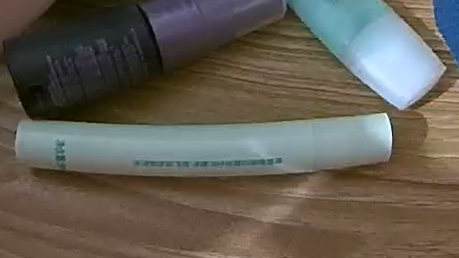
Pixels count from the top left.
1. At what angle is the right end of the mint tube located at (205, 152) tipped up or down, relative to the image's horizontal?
1° up.
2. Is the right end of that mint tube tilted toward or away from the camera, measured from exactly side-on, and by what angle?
3° toward.
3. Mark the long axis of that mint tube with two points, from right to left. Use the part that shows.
(394, 137) and (15, 143)
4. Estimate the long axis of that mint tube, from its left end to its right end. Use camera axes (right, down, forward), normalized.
x=1.00, y=-0.02, z=-0.01
